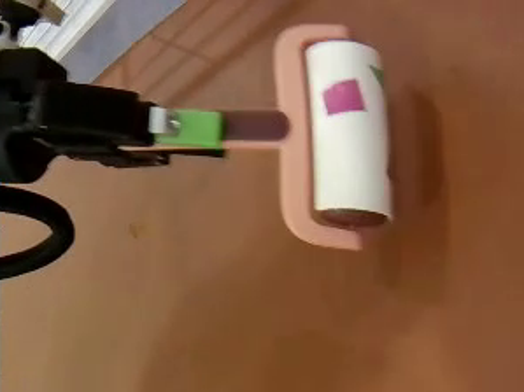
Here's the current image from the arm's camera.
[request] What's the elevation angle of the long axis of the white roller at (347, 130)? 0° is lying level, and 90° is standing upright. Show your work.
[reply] Ends: upper (341, 40); lower (348, 221)
Axis, lower to upper (right, down, forward): (0.05, -0.98, 0.17)
Up: (-0.80, -0.14, -0.58)
Result: 0°
